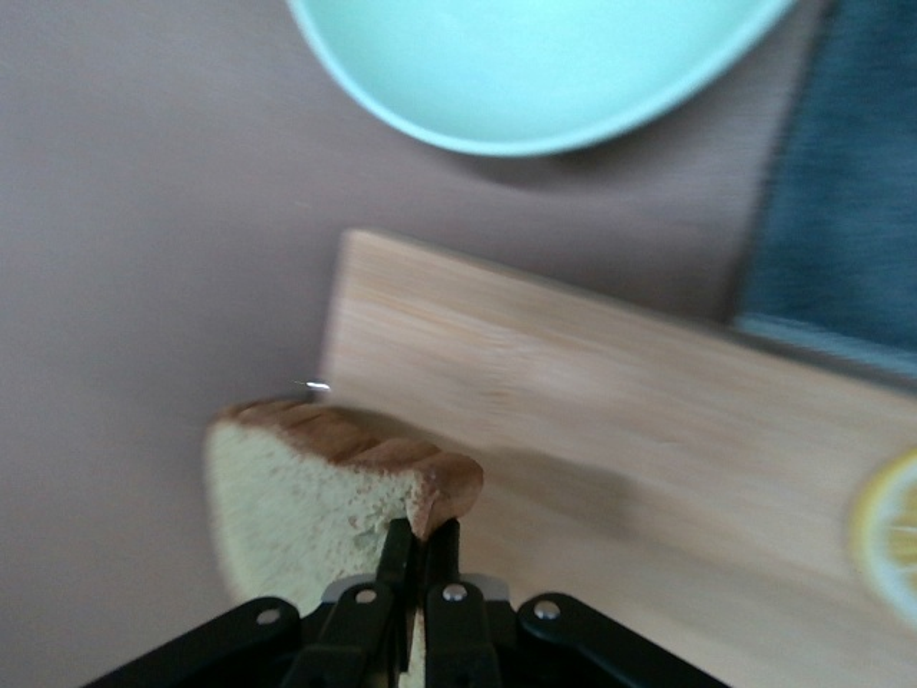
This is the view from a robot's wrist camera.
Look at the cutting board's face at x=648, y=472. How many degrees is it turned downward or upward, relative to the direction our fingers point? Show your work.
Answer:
Normal (right, down, forward): (-0.40, 0.18, -0.90)
Fingers: (0.00, -0.11, 0.99)
Result: 5° down
